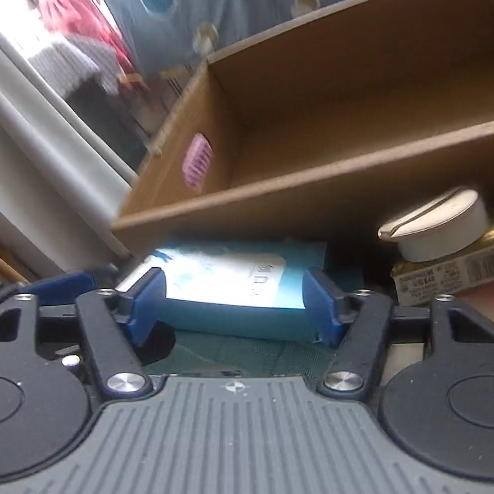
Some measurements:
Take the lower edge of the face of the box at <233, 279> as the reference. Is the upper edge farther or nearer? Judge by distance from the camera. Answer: Farther.
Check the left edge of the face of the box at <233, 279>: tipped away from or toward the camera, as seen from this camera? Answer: Away from the camera.
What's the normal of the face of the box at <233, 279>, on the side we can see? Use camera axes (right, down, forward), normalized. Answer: x=-0.14, y=-0.87, z=-0.47
